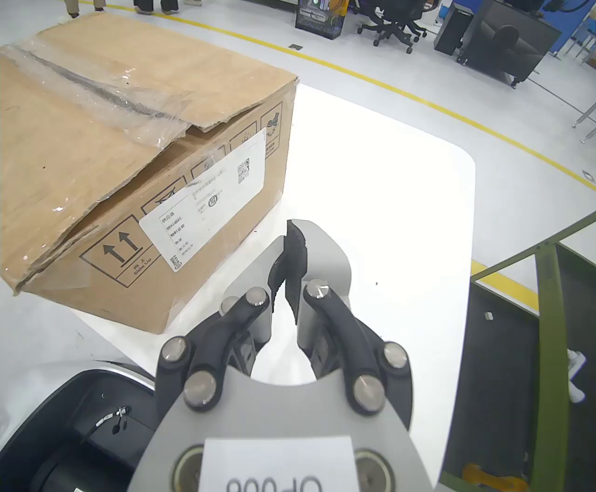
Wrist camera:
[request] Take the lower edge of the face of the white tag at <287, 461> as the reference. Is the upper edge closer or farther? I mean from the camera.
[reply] Farther.
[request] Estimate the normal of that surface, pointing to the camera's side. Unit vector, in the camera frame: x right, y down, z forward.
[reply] [0.04, -0.81, -0.58]
